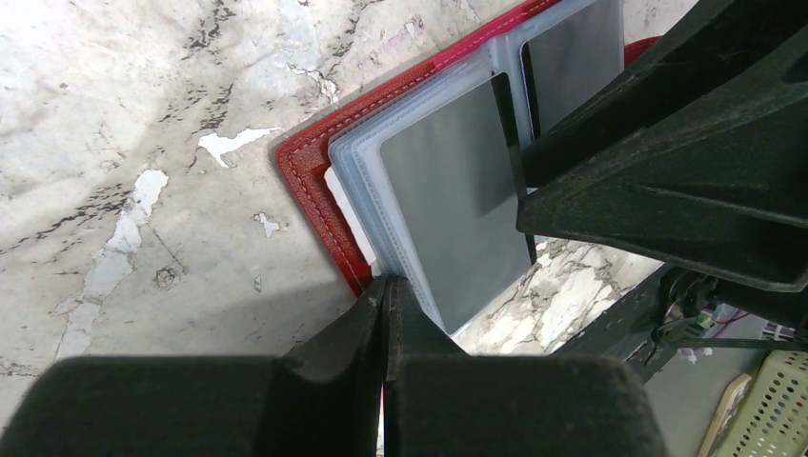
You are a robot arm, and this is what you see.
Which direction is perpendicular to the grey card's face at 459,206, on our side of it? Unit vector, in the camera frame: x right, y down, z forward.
x=0.53, y=0.32, z=-0.78
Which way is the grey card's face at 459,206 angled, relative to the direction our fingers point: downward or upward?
Up.
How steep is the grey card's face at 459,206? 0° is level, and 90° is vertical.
2 degrees.
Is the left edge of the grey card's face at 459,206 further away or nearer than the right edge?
Nearer.
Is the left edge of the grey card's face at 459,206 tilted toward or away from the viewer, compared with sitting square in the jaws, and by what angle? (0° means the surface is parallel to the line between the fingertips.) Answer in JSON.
{"direction": "toward", "degrees": 32}
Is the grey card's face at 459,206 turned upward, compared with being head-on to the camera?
Nope.
